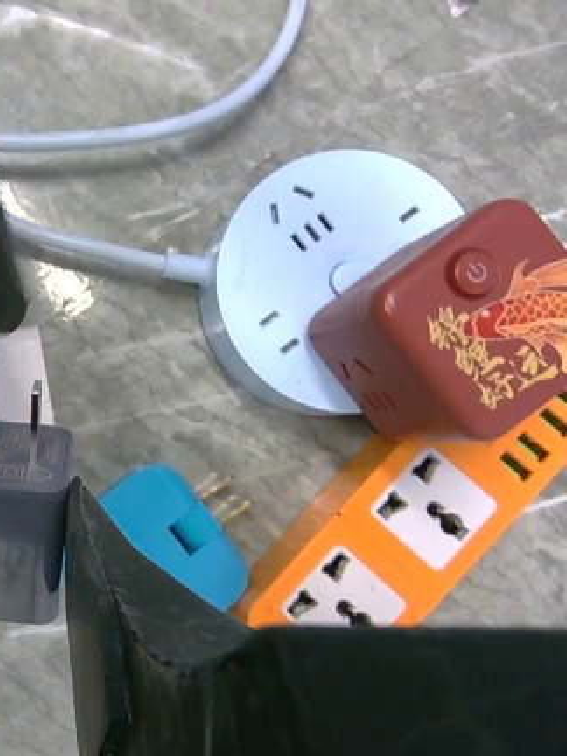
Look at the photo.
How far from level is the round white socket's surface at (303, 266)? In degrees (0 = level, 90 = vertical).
2°
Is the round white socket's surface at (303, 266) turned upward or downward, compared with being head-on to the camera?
upward
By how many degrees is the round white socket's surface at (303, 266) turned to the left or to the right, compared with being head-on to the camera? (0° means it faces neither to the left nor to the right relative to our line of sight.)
19° to the right
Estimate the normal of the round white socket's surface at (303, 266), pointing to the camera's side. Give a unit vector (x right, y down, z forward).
[0.30, -0.08, -0.95]
